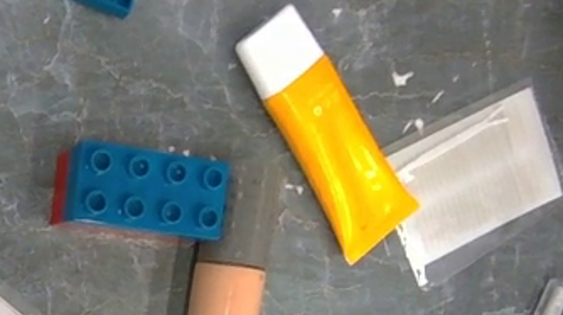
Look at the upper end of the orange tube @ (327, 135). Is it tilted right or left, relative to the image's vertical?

left

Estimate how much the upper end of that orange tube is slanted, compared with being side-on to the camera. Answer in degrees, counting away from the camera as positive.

-16

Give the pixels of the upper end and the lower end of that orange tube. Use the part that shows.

(265, 22) and (388, 245)

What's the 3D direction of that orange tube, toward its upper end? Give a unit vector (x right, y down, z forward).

[-0.50, -0.83, -0.26]

